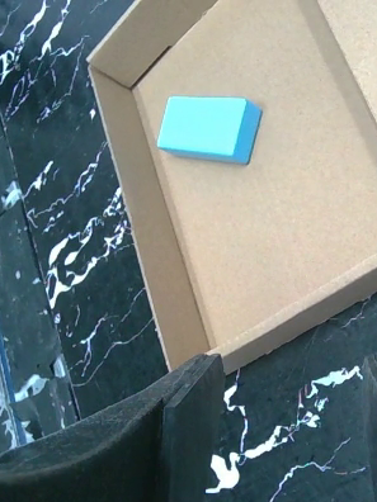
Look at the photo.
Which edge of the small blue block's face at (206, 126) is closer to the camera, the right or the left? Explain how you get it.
Normal (right, down, forward): x=-0.70, y=-0.17, z=-0.69
Result: Right
